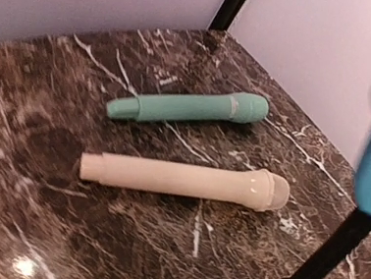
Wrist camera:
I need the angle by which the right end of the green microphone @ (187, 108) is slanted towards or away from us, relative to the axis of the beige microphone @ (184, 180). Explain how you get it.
Ends: right (268, 109); left (107, 110)
Axis, left to right (right, down, forward): [0.89, -0.05, 0.46]
Other ends: right (289, 195); left (80, 164)
Other axis, left to right: [0.95, 0.18, 0.27]
Result: 13 degrees away
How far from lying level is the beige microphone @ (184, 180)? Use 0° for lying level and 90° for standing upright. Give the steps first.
Ends: right (289, 195); left (80, 164)
Axis, left to right (right, down, forward): [0.95, 0.18, 0.27]
Up: [0.38, -0.65, -0.66]
Result: 4 degrees
